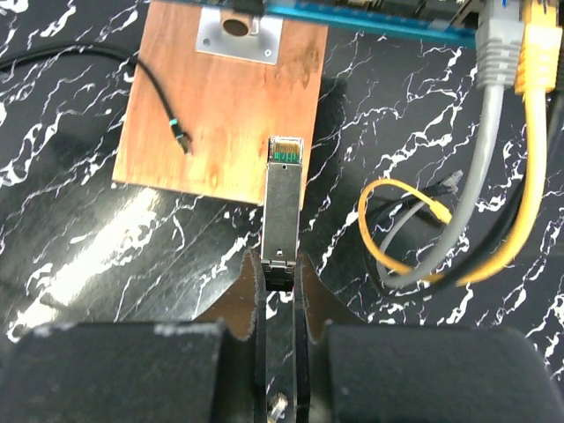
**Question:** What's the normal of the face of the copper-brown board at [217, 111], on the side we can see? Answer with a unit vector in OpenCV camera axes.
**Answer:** [0.09, -0.10, -0.99]

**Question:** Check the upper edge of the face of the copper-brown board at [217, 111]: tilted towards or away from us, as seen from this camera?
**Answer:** Away

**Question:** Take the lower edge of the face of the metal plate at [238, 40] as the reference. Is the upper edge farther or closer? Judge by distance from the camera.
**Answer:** Farther

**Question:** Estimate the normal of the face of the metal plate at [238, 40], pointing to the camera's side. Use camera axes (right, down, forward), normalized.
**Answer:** [0.10, -0.12, -0.99]

